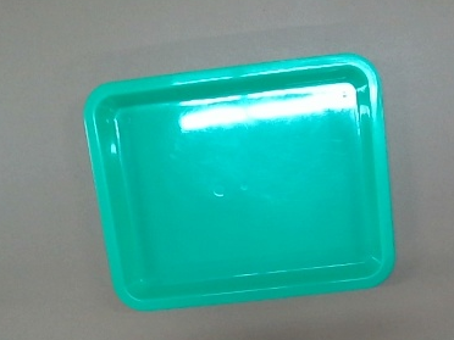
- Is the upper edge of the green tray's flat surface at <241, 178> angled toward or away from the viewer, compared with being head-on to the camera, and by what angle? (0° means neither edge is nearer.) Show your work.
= Normal (right, down, forward): [-0.15, 0.02, -0.99]
Result: 2 degrees toward
